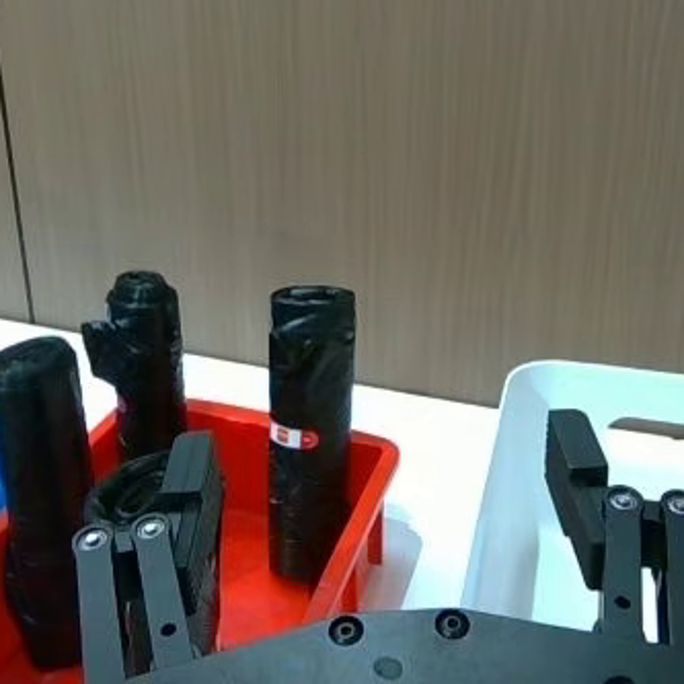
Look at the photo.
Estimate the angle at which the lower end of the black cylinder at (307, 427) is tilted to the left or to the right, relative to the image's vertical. 0°.
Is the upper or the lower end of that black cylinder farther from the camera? Lower.
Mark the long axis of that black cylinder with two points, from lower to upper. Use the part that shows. (306, 582) and (308, 286)
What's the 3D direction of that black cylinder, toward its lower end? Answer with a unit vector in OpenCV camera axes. [-0.02, 0.93, 0.37]
